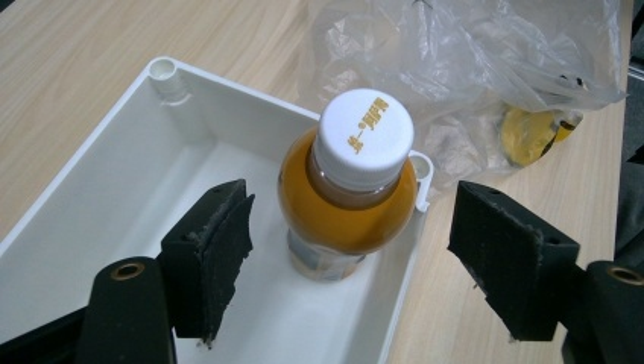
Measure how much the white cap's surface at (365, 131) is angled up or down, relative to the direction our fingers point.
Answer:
40° up
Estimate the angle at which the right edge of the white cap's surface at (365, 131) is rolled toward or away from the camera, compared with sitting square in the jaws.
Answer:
4° away
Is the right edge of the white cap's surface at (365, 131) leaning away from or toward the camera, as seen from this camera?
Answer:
away
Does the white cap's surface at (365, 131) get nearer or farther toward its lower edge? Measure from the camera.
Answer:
nearer
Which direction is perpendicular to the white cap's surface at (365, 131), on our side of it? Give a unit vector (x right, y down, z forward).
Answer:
x=0.07, y=-0.37, z=-0.93
